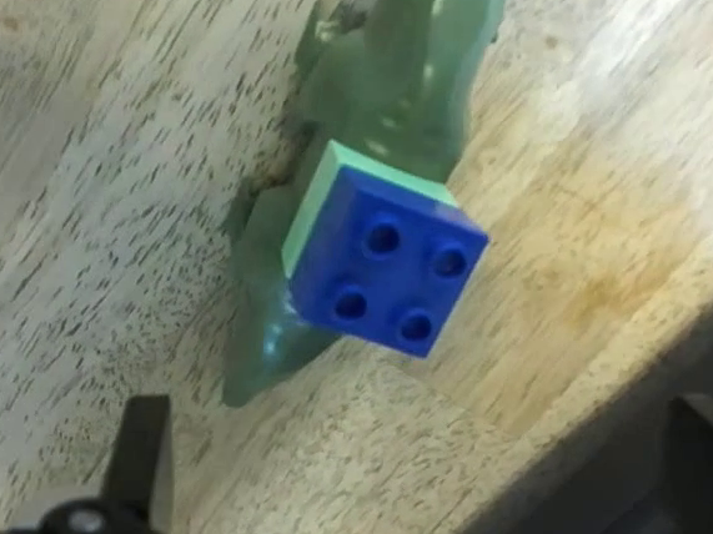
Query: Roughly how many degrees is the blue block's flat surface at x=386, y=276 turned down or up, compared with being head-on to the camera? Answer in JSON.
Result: {"direction": "down", "degrees": 19}
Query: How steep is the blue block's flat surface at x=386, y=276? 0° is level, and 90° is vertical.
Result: 13 degrees
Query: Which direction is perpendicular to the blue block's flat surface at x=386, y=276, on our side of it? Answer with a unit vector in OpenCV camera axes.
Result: [0.00, 0.31, -0.95]
